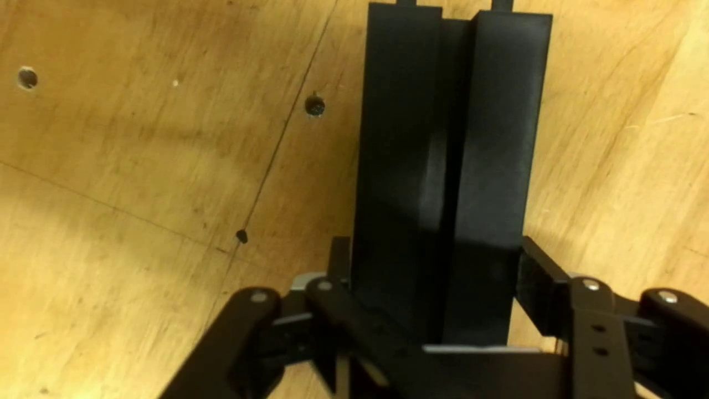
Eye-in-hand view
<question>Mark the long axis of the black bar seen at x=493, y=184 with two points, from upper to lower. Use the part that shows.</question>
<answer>x=514, y=10 and x=474, y=348</answer>
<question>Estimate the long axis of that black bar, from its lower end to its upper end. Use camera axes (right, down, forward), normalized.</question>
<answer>[0.06, -0.99, -0.15]</answer>
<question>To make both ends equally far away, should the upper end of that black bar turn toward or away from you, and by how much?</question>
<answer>Turn it 6 deg away from me</answer>
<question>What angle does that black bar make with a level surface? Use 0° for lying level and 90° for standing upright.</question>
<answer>5 deg</answer>
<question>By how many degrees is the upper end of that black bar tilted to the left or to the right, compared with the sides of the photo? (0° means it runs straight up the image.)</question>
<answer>7 deg to the right</answer>
